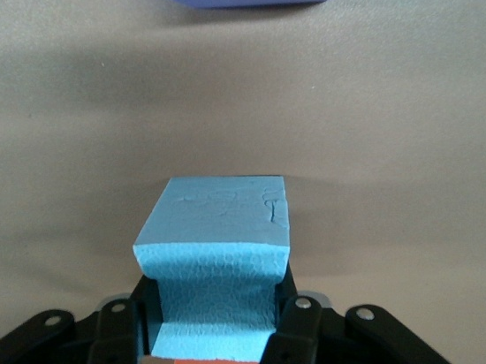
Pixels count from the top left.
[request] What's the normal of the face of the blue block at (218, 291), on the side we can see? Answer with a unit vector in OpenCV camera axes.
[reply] x=-0.05, y=0.45, z=-0.89
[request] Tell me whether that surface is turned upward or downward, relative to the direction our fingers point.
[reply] Down
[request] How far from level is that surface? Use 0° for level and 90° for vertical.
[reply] 2 degrees
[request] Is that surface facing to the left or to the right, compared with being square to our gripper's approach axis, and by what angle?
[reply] 4 degrees left
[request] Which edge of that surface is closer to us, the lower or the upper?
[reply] Upper
